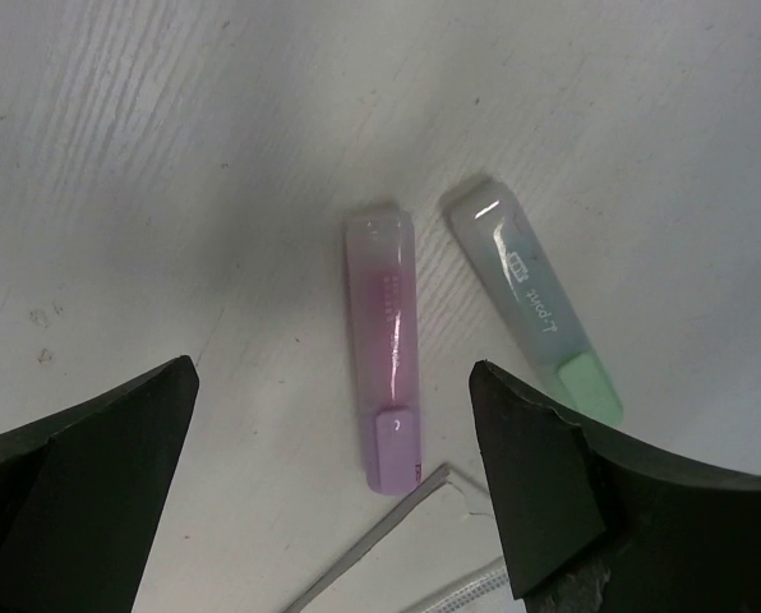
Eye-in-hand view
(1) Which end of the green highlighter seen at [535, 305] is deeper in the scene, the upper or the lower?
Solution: The lower end
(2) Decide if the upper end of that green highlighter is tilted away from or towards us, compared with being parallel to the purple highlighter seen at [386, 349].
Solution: Towards us
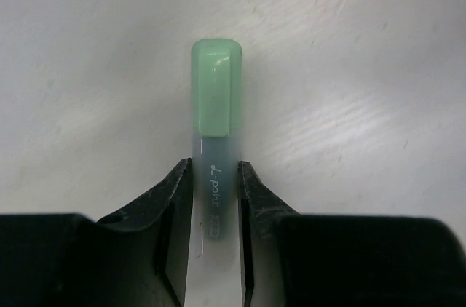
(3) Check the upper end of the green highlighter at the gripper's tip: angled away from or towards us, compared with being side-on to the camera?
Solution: Towards us
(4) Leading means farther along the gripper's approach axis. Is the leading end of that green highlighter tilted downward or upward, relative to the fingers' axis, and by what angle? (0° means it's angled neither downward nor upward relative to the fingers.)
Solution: Upward by 58 deg
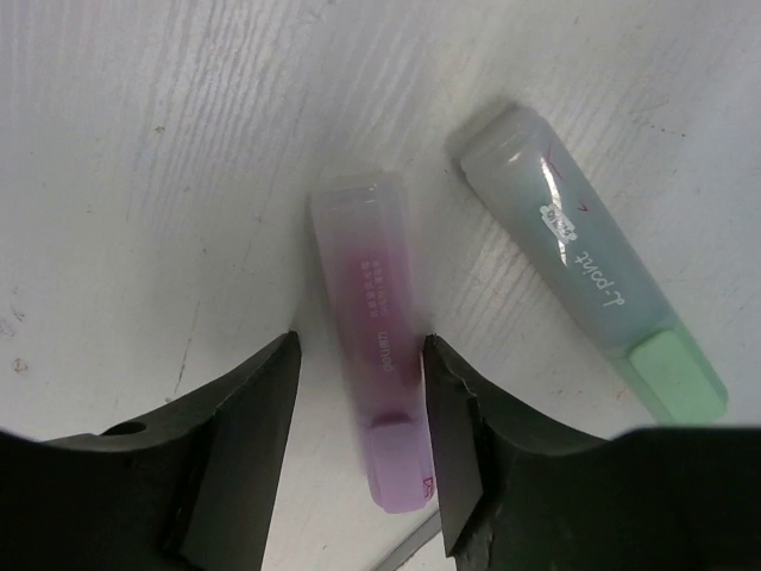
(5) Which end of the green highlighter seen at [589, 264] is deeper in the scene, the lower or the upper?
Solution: The lower end
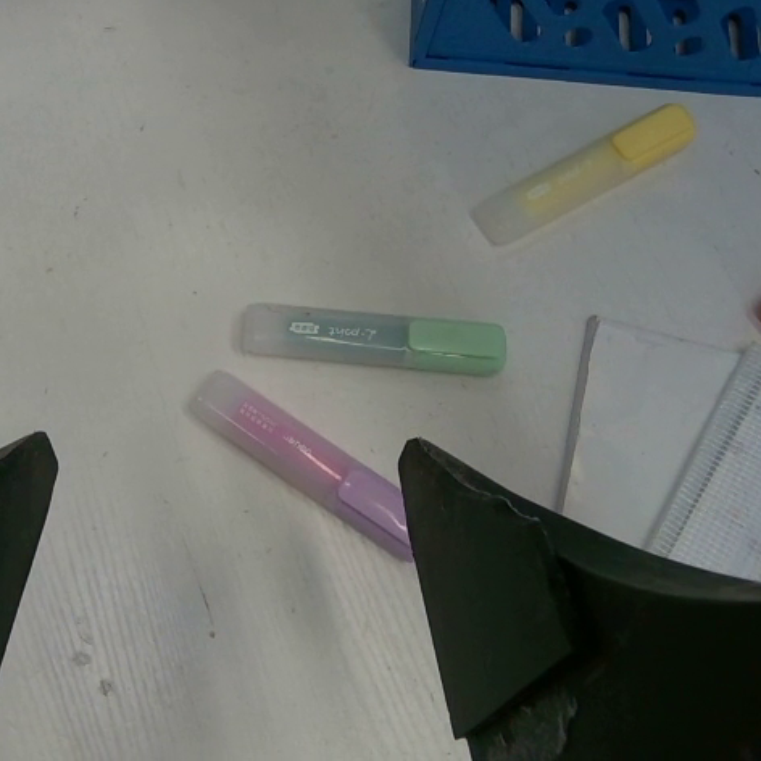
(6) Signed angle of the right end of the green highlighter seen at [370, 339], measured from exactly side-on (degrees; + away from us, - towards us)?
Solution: 6
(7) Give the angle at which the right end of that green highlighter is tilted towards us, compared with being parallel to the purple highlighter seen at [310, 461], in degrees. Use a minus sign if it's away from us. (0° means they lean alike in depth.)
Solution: -11
